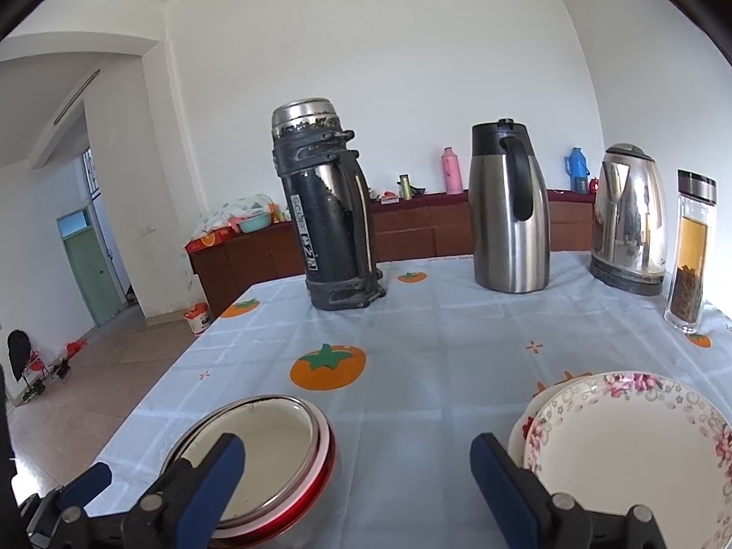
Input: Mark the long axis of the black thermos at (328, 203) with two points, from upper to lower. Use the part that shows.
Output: (303, 99) and (353, 310)
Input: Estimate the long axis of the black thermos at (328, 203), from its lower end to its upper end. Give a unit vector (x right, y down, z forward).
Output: [-0.19, -0.94, -0.28]
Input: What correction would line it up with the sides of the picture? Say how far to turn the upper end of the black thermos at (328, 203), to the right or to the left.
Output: turn it right by 13 deg
